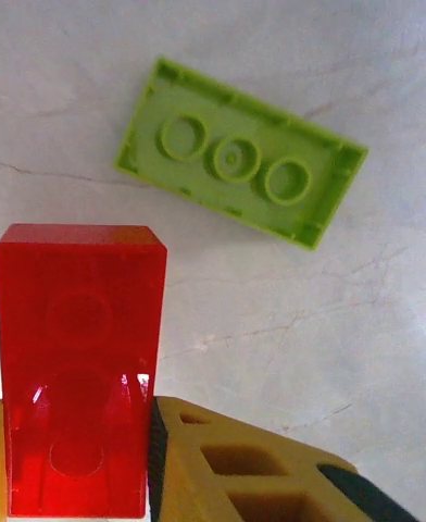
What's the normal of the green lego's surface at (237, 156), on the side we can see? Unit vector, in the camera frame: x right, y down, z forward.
x=0.30, y=0.22, z=-0.93
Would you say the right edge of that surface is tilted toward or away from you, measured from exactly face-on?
away
